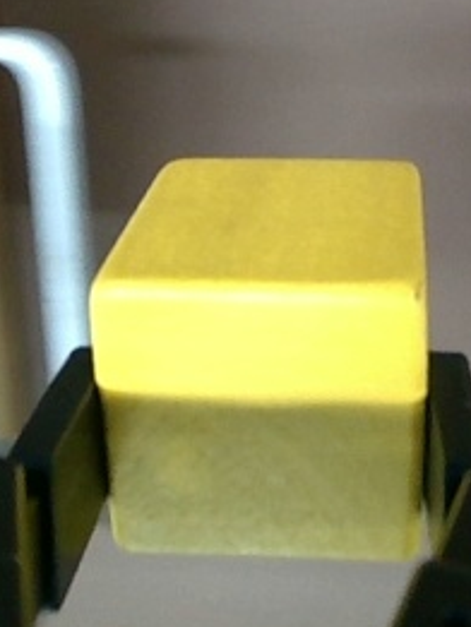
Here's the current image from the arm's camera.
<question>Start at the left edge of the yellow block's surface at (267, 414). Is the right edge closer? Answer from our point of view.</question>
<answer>yes</answer>
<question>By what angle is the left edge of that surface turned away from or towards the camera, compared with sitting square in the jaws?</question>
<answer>away by 6°</answer>
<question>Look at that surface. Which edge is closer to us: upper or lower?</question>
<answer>upper</answer>
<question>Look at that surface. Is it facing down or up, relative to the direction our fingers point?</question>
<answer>down</answer>
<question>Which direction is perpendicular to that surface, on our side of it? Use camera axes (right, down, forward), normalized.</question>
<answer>(-0.18, 0.50, -0.85)</answer>
